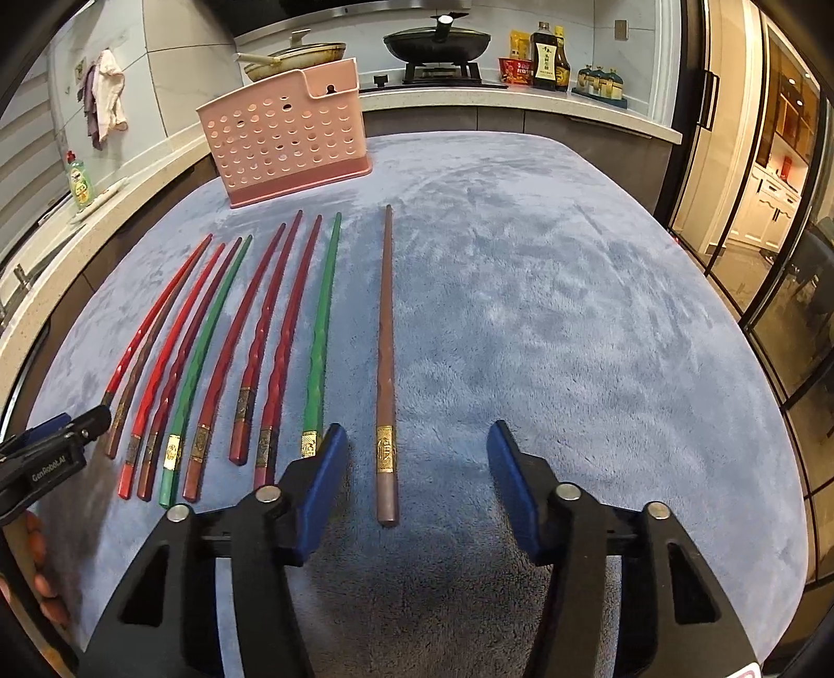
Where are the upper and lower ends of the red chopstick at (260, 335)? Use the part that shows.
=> (300, 210) and (237, 464)
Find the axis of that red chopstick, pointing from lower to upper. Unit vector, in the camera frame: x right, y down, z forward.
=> [-0.13, -0.74, 0.66]
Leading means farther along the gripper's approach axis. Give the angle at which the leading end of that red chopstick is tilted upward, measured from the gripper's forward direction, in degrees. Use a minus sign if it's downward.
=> 35
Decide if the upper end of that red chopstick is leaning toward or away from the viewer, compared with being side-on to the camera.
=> away
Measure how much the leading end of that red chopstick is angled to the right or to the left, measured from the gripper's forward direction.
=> left by 9 degrees
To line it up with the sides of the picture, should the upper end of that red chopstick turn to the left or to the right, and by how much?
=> turn it left by 14 degrees
